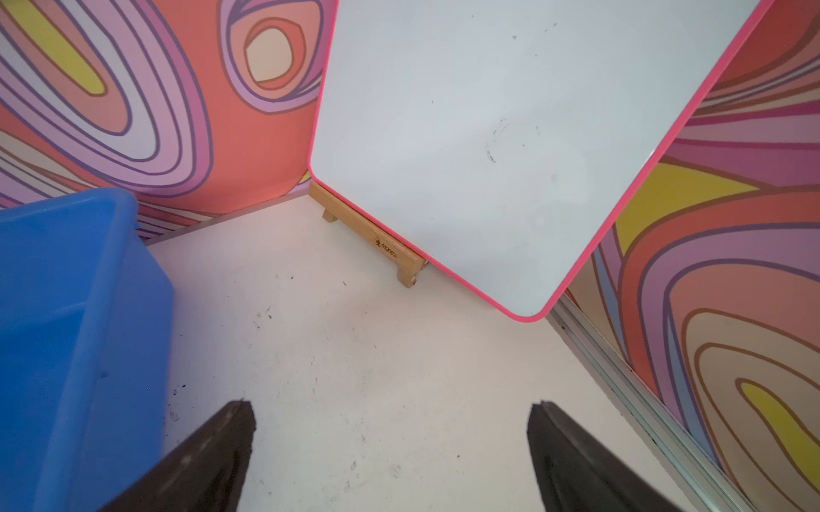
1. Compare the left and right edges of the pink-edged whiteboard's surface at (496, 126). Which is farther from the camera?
The left edge
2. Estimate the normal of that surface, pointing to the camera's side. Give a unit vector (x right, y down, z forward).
(-0.53, 0.22, -0.82)
